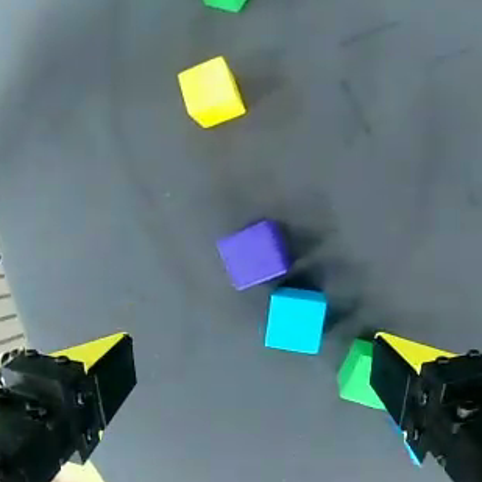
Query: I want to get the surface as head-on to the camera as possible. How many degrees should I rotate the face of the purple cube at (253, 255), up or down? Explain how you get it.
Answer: Normal (right, down, forward): [-0.21, 0.06, -0.98]
Result: turn it up by 6 deg
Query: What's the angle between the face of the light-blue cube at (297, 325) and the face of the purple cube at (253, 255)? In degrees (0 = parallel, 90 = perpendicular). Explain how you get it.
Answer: Normal (right, down, forward): [-0.23, 0.05, -0.97]
Other normal: [-0.21, 0.06, -0.98]
Result: 1 deg
